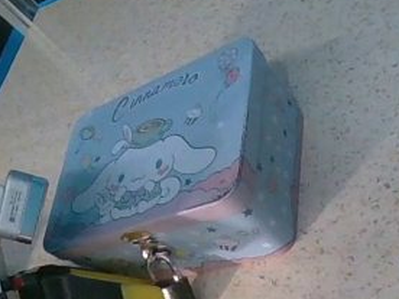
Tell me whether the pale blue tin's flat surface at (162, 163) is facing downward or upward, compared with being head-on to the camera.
Up.

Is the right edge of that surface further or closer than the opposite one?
Closer.

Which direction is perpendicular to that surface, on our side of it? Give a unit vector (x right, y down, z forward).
x=-0.61, y=-0.53, z=-0.59

